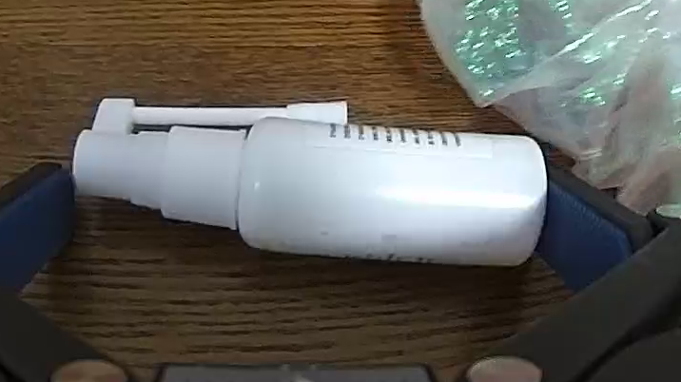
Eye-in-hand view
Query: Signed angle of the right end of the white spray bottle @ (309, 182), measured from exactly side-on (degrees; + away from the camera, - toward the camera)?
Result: -11
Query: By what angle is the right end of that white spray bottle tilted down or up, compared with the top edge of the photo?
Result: Down by 8°.
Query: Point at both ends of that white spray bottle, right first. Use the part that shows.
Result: (546, 207) and (74, 142)
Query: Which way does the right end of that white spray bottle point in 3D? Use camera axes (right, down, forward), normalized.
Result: x=0.98, y=0.13, z=-0.12
